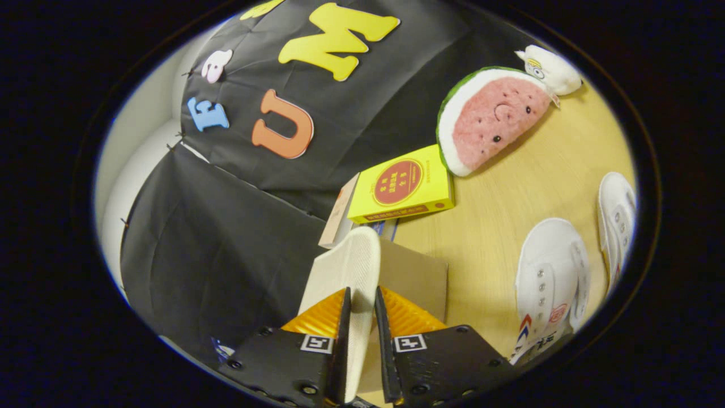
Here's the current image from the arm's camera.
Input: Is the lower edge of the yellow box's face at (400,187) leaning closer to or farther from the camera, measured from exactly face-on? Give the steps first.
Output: Normal (right, down, forward): x=-0.67, y=-0.46, z=-0.58
Result: closer to the camera
